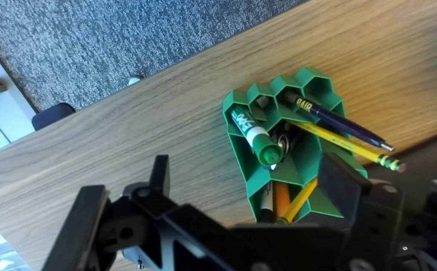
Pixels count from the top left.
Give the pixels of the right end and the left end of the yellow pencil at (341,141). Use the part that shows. (404,169) and (289,118)
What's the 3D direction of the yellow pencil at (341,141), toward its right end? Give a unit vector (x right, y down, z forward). x=0.44, y=0.35, z=-0.83
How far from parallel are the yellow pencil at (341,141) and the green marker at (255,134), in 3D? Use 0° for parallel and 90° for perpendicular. 15 degrees
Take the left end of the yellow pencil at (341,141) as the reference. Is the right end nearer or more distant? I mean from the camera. Nearer
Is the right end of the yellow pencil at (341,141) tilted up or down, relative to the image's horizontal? Down
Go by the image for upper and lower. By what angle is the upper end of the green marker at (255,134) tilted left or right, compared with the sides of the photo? 35 degrees left
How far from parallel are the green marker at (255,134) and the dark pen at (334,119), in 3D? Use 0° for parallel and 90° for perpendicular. 15 degrees
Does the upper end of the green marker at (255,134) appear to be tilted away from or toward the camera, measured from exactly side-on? Away from the camera
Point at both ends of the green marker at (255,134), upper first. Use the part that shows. (234,105) and (275,163)
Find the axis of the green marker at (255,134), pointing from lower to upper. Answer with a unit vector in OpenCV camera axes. x=-0.20, y=-0.45, z=0.87
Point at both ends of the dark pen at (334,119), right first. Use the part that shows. (393,149) and (283,93)
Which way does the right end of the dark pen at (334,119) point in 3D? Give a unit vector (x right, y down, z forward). x=0.44, y=0.45, z=-0.77
